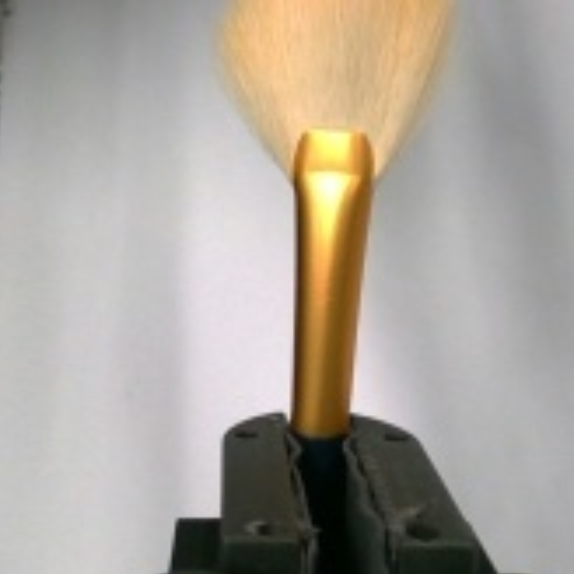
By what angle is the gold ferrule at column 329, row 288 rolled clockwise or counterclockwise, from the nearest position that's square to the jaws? Clockwise by 1 degree.
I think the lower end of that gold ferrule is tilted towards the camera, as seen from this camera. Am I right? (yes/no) No.
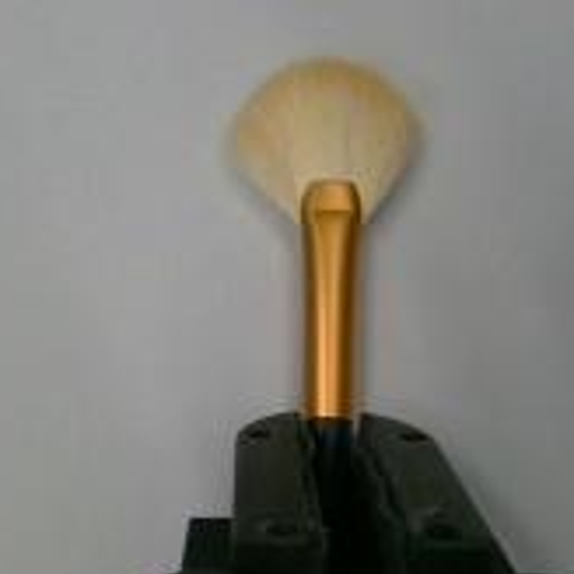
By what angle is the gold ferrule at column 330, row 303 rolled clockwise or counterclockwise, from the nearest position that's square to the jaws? Clockwise by 1 degree.
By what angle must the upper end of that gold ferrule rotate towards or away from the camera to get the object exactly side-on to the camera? Turn it towards the camera by 11 degrees.
